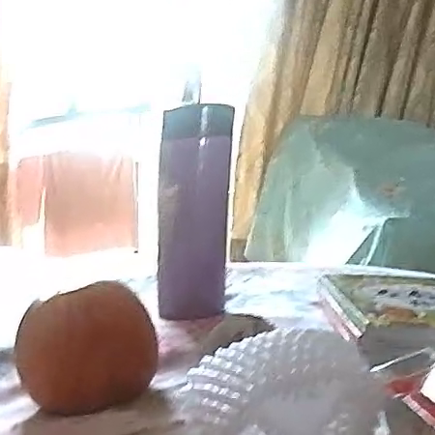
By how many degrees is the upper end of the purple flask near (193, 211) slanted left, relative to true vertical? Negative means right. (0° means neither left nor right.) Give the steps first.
Ends: upper (203, 103); lower (188, 320)
Axis, lower to upper (right, down, forward): [0.02, -1.00, -0.05]
Up: [0.00, -1.00, -0.09]
Result: -1
